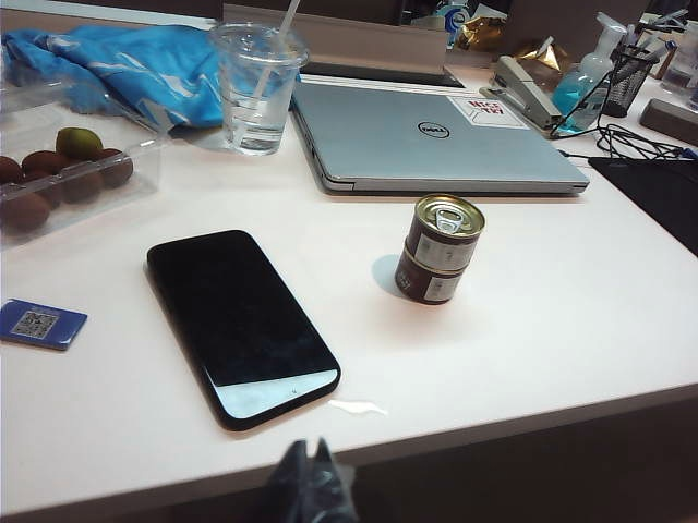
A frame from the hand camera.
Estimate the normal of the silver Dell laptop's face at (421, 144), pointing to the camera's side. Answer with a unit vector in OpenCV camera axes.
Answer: (0.19, -0.74, -0.64)
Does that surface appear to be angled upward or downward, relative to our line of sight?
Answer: up
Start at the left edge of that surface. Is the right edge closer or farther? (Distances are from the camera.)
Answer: farther
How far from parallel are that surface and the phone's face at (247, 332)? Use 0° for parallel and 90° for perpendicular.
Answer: 1°
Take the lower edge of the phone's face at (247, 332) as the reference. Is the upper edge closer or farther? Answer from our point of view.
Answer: farther
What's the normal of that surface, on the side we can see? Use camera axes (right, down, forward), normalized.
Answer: (0.19, -0.73, -0.65)
